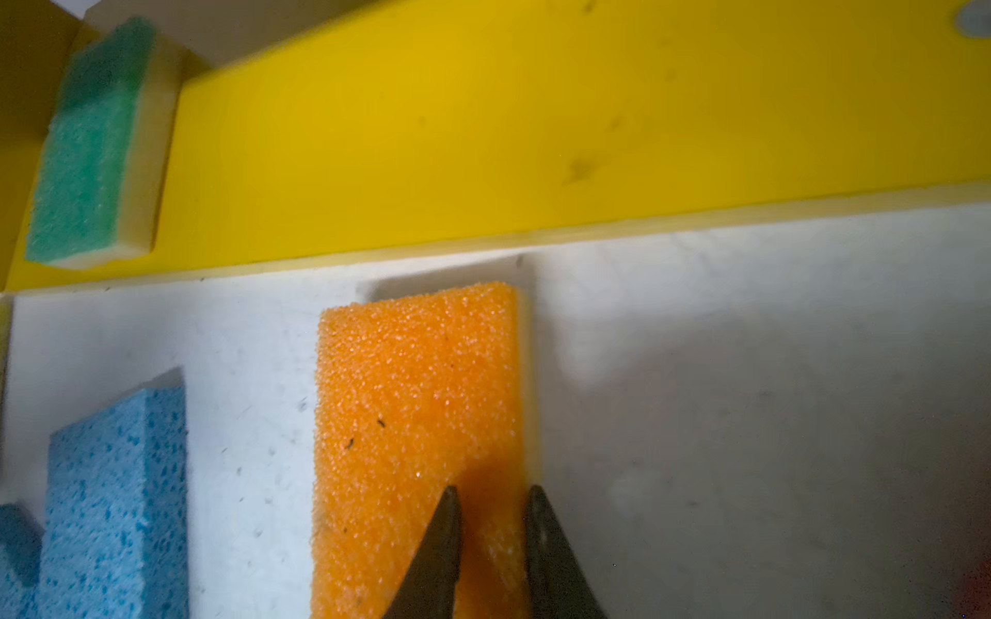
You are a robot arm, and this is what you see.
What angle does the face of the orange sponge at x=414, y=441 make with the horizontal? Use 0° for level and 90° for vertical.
2 degrees

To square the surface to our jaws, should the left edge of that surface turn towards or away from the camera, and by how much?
Turn it towards the camera by 19 degrees

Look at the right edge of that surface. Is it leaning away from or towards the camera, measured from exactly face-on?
Towards

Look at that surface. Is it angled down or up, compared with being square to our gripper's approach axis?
Up

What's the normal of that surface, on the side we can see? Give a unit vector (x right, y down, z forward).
x=-0.31, y=-0.18, z=-0.93

